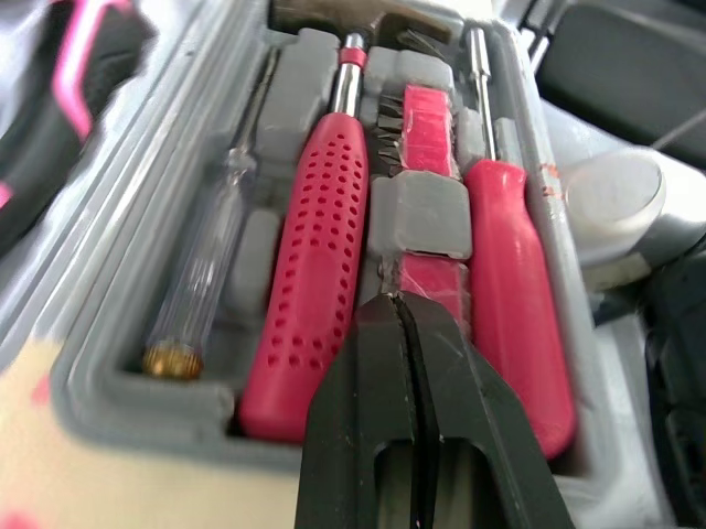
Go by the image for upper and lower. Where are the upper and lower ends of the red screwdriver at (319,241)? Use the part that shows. (360,35) and (279,441)
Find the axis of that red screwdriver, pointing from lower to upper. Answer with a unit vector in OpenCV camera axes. x=0.12, y=-0.83, z=0.54
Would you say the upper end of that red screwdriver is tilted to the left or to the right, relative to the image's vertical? to the right
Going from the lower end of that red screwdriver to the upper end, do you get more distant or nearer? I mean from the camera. more distant
